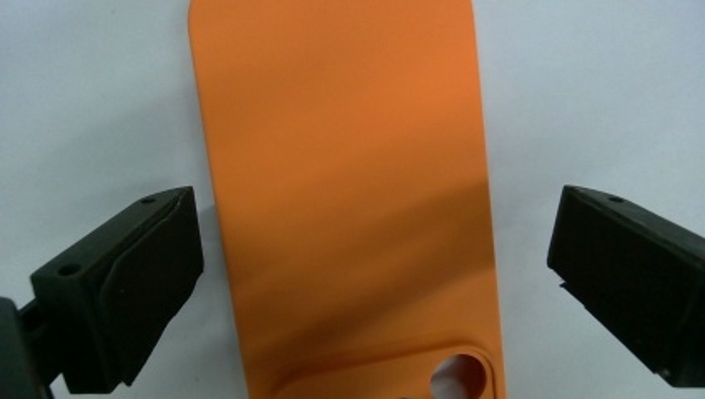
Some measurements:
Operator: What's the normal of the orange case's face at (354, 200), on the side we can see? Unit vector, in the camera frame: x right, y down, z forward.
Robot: [0.13, 0.10, -0.99]
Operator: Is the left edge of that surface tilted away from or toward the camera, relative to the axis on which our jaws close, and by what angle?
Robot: 7° toward.
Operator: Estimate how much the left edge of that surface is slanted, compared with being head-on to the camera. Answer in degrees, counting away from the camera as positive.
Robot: -8
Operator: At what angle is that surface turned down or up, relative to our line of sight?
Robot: 6° down.
